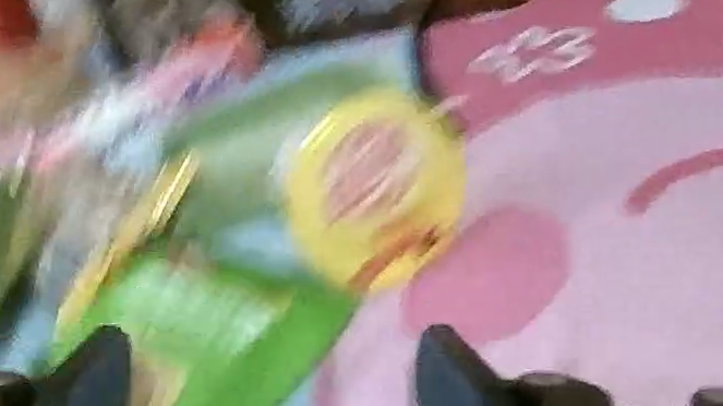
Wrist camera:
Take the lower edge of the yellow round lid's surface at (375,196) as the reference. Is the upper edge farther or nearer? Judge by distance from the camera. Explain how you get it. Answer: Normal (right, down, forward): [0.39, 0.16, -0.91]
Result: Nearer.
